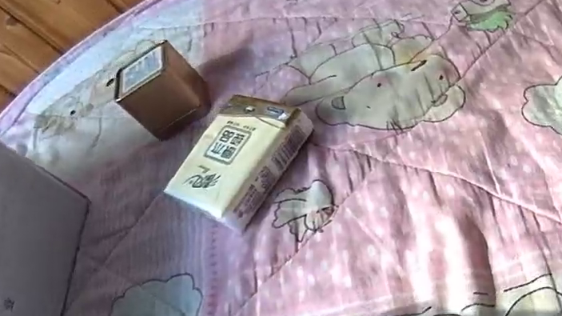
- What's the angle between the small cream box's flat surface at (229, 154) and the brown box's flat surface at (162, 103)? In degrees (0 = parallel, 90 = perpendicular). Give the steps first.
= Normal (right, down, forward): x=-0.44, y=-0.55, z=-0.71
Other normal: x=0.13, y=0.61, z=-0.78
Result: 81 deg.
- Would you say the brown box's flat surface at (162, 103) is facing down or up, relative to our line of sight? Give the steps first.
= Normal (right, down, forward): x=0.13, y=0.61, z=-0.78
Result: Down.
